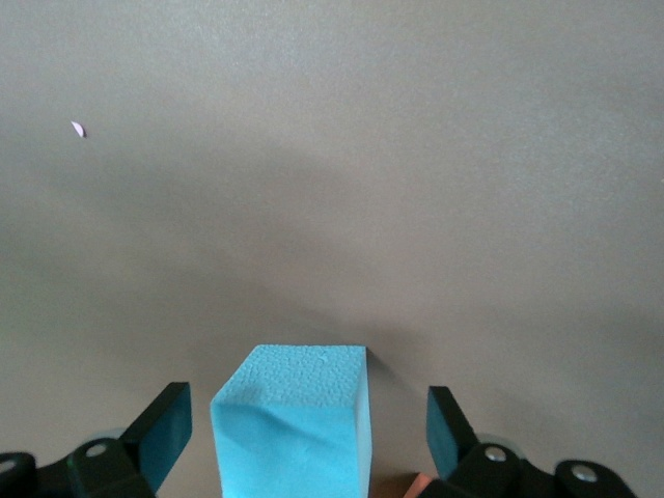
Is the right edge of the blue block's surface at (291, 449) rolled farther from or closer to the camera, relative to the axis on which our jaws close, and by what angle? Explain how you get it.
Normal (right, down, forward): x=-0.15, y=0.14, z=-0.98
Line between the fingertips: x=1.00, y=-0.02, z=-0.01
Result: Closer to the camera by 8°
